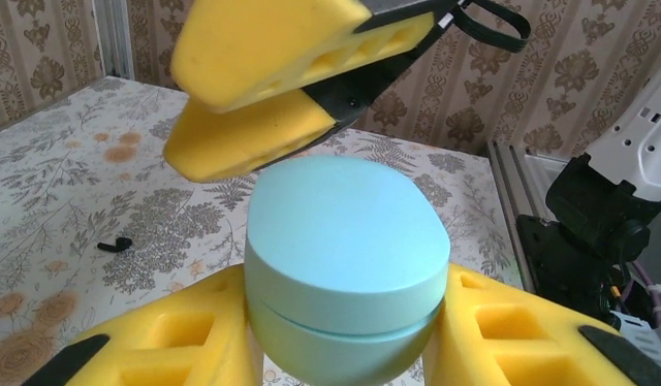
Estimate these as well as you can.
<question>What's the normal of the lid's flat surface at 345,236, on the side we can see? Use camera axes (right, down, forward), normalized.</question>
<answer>(0.06, -0.79, -0.61)</answer>
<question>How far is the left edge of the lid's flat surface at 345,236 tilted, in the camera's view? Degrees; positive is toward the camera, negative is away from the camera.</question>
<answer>7</answer>
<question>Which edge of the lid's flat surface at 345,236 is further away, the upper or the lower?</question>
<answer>upper</answer>
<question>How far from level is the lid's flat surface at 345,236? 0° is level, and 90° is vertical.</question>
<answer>5 deg</answer>
